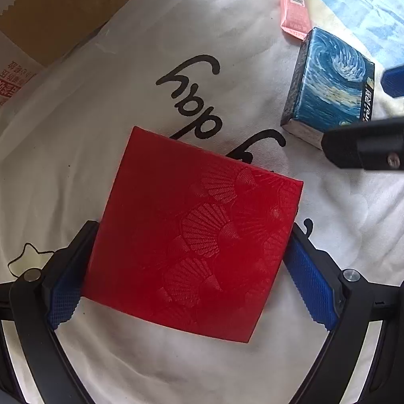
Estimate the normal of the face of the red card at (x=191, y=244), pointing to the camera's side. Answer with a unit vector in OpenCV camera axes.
(0.09, 0.00, -1.00)
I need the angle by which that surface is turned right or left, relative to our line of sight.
right by 3°
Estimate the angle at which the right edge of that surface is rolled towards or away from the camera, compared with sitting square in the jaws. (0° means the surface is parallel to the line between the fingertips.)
away by 2°
